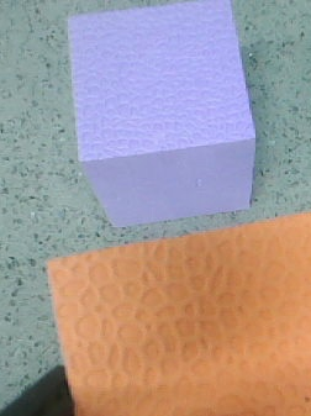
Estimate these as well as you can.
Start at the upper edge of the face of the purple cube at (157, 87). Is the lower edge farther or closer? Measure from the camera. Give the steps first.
Normal (right, down, forward): (-0.13, -0.42, -0.90)
Result: closer

